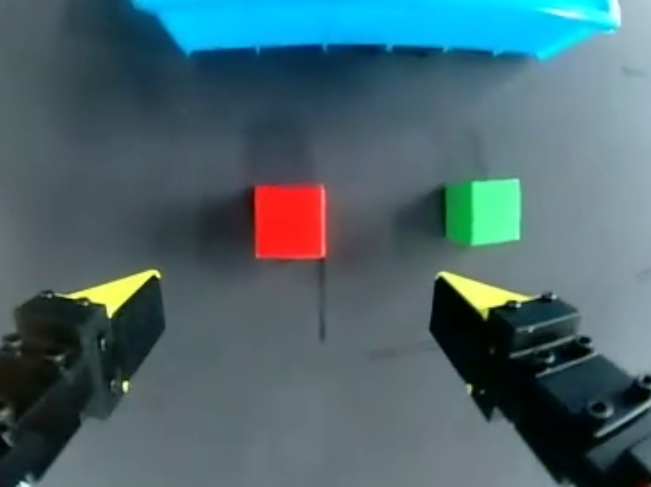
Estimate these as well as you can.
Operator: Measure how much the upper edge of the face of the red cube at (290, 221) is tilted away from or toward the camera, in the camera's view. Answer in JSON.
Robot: {"direction": "toward", "degrees": 6}
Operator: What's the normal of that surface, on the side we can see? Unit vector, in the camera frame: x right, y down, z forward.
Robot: x=0.13, y=0.16, z=-0.98
